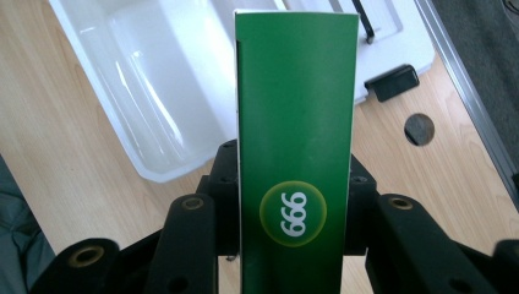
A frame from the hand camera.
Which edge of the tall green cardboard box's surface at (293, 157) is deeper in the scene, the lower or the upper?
lower
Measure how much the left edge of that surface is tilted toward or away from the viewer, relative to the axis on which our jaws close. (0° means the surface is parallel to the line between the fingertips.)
0 degrees
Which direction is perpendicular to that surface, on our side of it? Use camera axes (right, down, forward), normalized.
[0.01, 0.22, -0.98]
